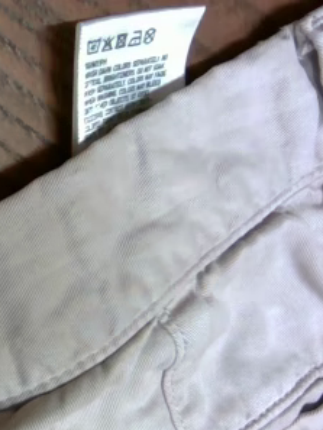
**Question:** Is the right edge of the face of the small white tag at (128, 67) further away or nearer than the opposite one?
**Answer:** further away

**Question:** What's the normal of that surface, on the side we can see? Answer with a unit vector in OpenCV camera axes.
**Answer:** [0.75, 0.21, -0.63]

